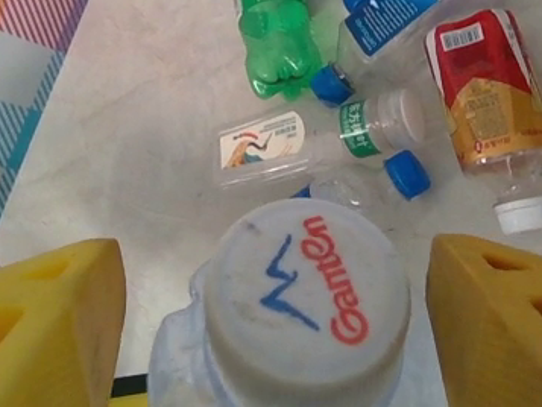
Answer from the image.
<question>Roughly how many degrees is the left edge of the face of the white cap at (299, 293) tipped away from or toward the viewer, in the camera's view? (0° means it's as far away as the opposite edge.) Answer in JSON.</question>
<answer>{"direction": "away", "degrees": 2}</answer>
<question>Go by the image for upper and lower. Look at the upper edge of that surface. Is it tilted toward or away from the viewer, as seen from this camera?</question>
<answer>away</answer>
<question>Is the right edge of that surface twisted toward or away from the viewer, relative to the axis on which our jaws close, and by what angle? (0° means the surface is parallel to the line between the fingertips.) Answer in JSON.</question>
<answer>{"direction": "toward", "degrees": 3}</answer>
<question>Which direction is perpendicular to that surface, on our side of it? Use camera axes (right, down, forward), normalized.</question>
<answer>(-0.07, -0.62, -0.78)</answer>
